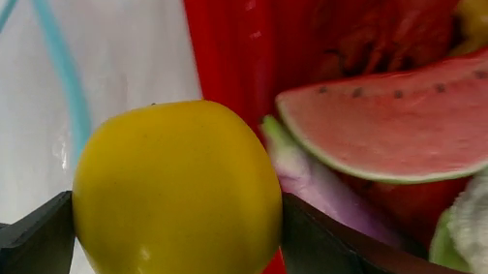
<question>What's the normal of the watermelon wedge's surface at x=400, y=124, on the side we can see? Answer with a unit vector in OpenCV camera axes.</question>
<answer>x=-0.17, y=-0.30, z=-0.94</answer>
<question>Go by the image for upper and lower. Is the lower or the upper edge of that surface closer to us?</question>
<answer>lower</answer>
